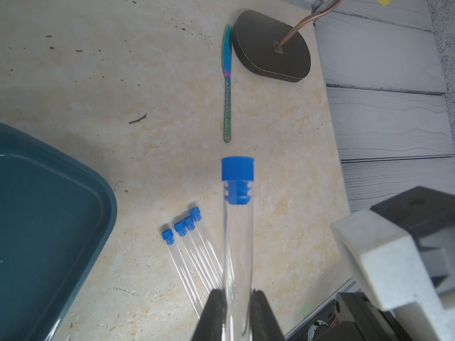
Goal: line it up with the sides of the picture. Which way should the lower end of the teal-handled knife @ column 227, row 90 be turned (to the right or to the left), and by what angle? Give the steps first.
Ends: lower column 228, row 142; upper column 227, row 25
Result: Turn it 1 degree to the left.
